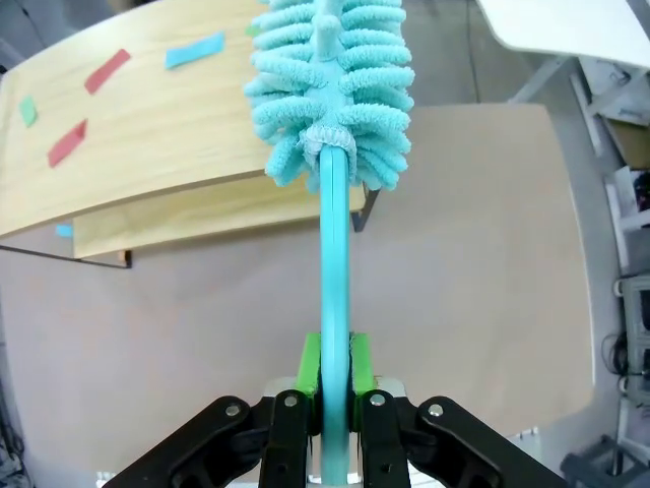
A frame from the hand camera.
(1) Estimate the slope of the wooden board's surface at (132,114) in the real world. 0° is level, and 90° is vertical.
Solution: 0 degrees
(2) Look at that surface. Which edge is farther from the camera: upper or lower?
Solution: upper
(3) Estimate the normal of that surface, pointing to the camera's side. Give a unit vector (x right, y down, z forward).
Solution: x=-0.03, y=-0.13, z=-0.99
